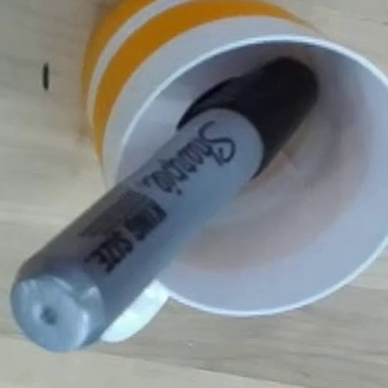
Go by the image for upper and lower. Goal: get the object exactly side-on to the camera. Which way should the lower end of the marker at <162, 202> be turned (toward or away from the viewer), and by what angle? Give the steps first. Ends: lower <31, 339>; upper <298, 60>
Axis, upper to lower (right, down, forward): [-0.38, 0.42, -0.82]
Result: turn it 56° away from the viewer
